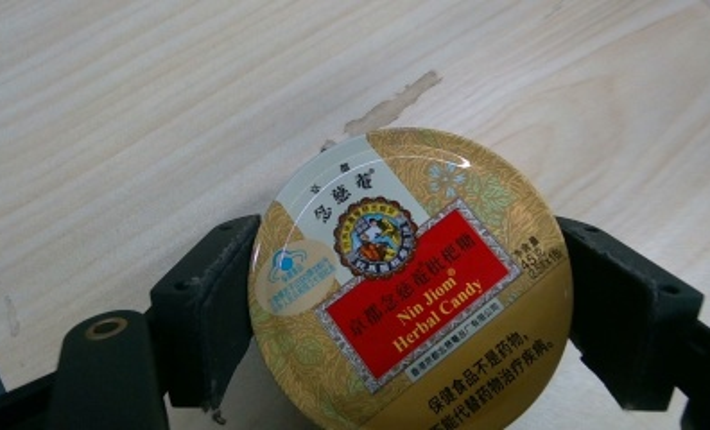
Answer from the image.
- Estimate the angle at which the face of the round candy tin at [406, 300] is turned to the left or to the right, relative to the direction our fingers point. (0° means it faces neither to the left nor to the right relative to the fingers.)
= 1 degree left.
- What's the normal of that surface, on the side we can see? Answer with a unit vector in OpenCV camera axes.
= x=-0.04, y=-0.15, z=-0.99
